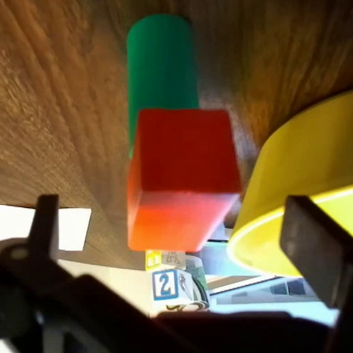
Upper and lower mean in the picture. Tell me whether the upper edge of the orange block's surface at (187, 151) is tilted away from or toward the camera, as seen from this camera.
away
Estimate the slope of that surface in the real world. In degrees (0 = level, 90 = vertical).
87°
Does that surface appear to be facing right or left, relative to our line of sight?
right
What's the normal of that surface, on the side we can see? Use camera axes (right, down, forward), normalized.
[0.12, -0.47, -0.87]
